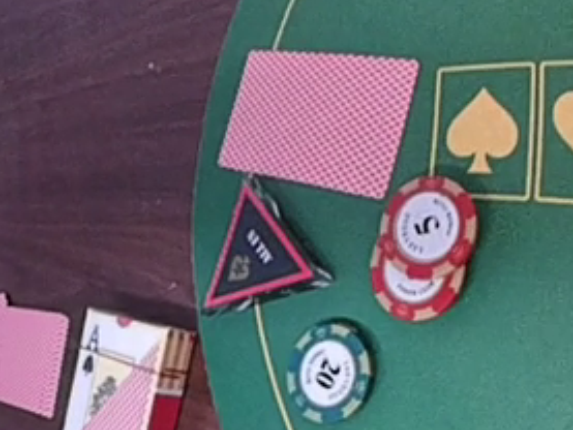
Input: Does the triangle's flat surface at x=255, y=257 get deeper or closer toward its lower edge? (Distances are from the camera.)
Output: Closer.
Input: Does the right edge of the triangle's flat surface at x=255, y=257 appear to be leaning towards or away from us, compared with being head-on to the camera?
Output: Towards us.
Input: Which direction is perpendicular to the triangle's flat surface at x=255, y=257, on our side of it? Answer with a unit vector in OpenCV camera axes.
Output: (-0.58, -0.27, -0.77)
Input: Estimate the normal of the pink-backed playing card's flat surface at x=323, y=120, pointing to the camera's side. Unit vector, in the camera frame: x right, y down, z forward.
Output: (-0.58, -0.26, -0.77)
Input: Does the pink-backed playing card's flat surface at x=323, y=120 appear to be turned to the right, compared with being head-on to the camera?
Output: No.
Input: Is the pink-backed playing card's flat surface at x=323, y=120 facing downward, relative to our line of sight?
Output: No.
